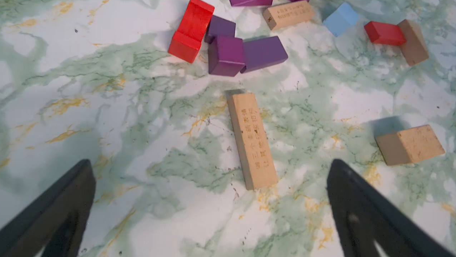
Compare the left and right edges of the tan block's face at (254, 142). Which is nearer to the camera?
left
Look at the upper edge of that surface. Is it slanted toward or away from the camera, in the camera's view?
away
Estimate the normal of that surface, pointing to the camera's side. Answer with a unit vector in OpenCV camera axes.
x=0.40, y=-0.23, z=-0.89
